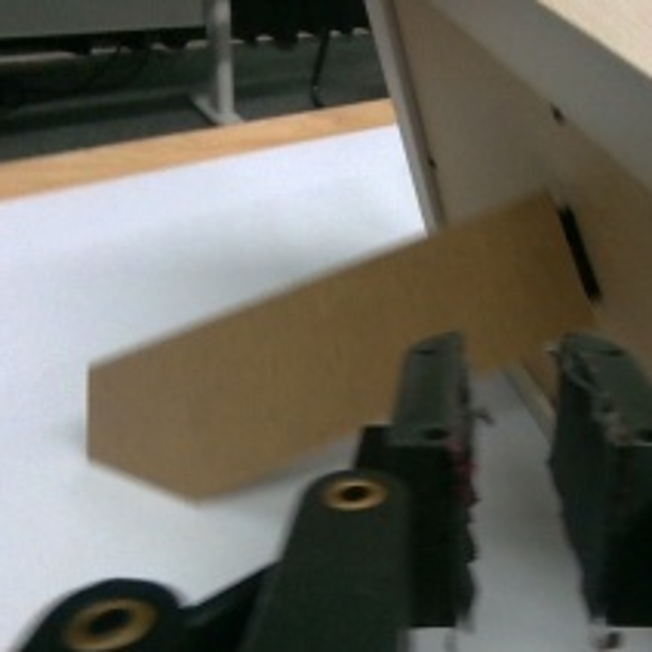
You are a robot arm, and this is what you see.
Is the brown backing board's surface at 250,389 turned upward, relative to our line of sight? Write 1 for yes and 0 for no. 0
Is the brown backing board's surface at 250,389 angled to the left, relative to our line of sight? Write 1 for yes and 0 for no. 1
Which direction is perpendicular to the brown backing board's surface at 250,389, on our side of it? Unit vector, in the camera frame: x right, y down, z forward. x=-0.37, y=0.25, z=-0.90
